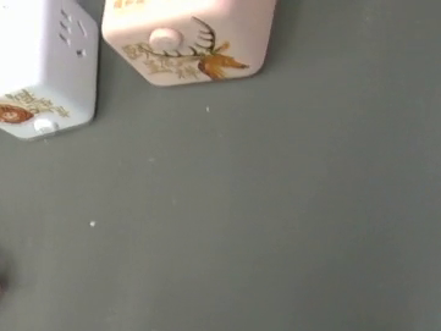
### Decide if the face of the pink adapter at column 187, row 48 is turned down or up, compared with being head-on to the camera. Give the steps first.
Normal (right, down, forward): x=-0.13, y=0.94, z=-0.32
Result: Down

